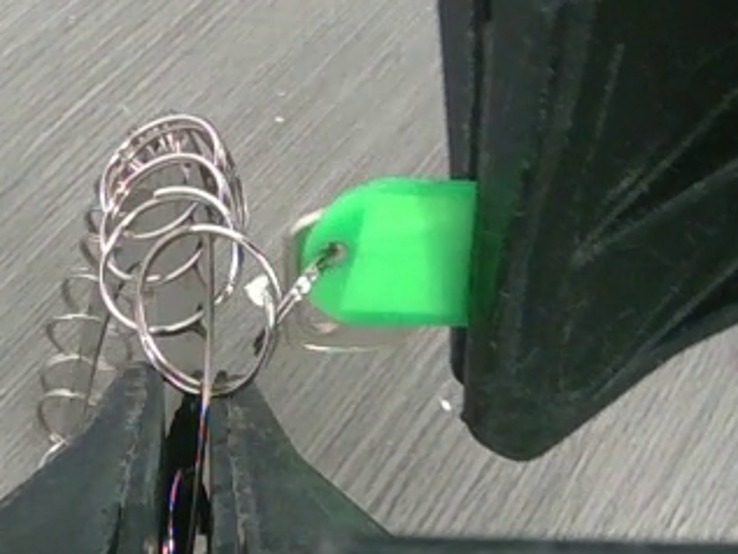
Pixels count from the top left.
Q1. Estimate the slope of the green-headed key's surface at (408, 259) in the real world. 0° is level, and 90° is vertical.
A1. 64°.

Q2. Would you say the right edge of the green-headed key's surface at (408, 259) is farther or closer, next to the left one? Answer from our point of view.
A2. Farther.

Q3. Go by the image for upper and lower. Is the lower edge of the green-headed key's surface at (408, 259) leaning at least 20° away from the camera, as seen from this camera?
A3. Yes.

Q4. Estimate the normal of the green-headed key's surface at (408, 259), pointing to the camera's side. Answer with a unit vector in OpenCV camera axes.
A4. x=0.31, y=0.50, z=-0.81

